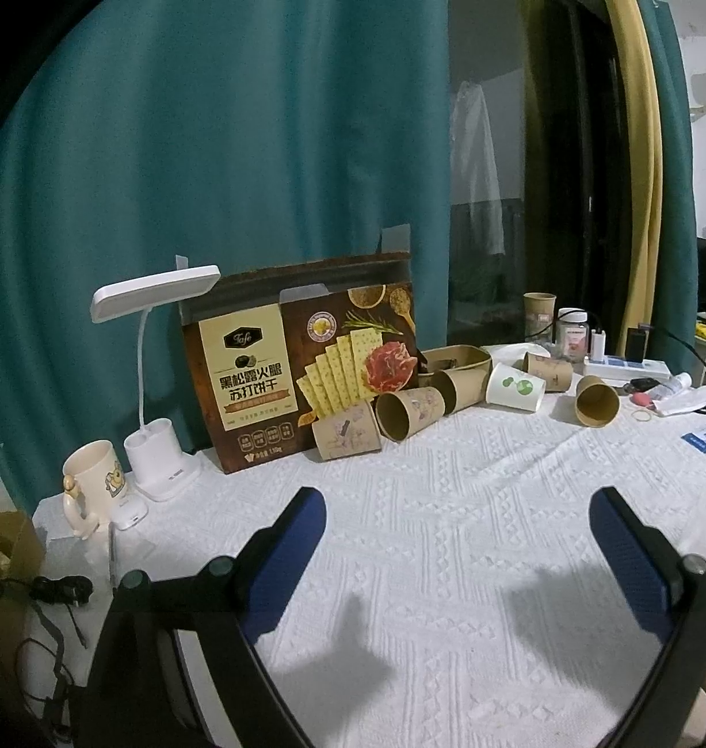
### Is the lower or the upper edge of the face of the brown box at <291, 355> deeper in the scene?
the lower edge

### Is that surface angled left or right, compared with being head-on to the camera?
right

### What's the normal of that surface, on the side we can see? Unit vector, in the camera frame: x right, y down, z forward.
x=0.34, y=0.26, z=-0.90

